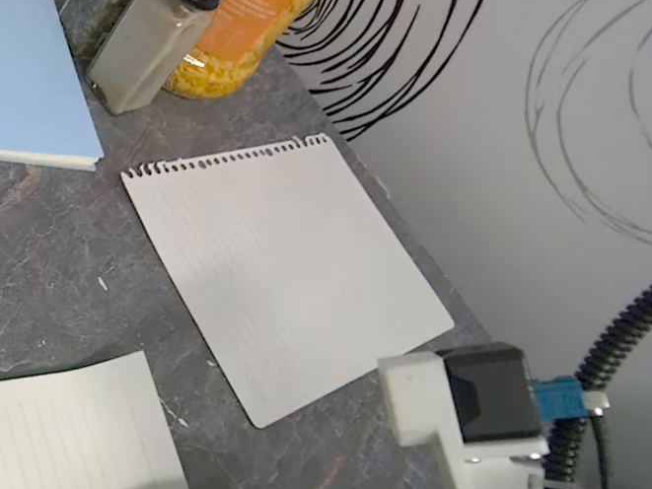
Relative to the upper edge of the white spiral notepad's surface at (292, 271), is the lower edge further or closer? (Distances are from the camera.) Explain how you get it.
Normal (right, down, forward): (0.69, -0.51, -0.52)
Result: closer
